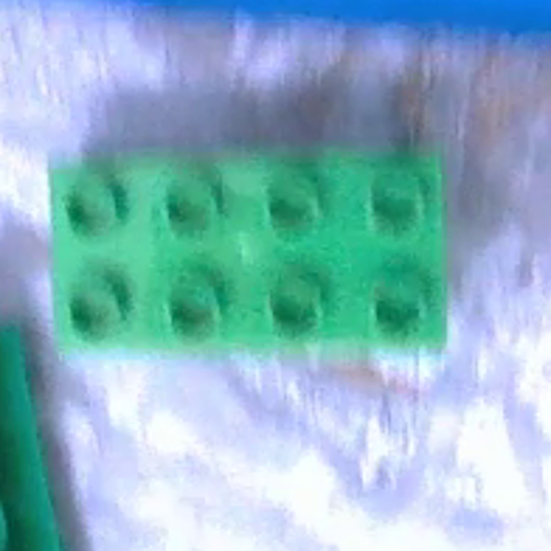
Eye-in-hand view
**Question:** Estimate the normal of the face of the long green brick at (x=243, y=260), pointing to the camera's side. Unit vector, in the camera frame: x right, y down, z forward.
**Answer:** (-0.10, 0.18, -0.98)

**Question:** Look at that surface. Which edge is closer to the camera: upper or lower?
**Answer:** The upper edge

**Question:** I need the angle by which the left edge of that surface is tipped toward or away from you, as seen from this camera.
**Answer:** Away from me by 8°

